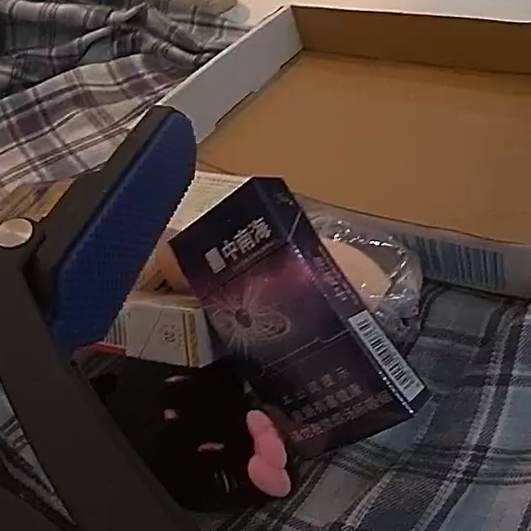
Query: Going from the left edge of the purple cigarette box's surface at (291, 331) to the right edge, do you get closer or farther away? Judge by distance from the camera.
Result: closer
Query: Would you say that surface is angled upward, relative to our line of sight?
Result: no
